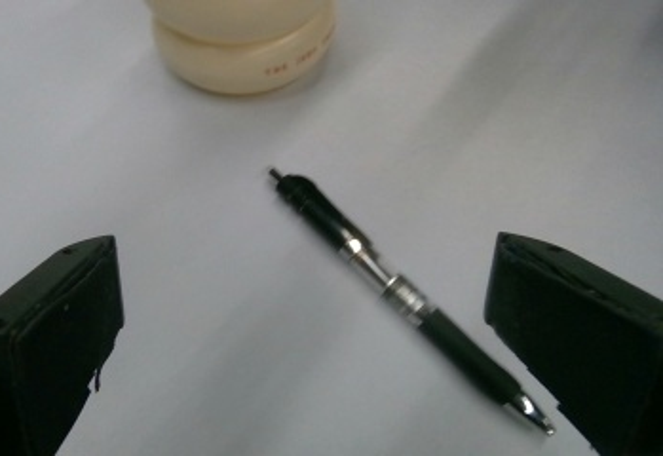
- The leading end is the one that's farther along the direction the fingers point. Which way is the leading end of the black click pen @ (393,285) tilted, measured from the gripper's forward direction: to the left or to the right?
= To the left.
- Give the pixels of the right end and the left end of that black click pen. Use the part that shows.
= (547,437) and (273,167)
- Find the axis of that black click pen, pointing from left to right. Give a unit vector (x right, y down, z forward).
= [0.68, 0.68, -0.29]
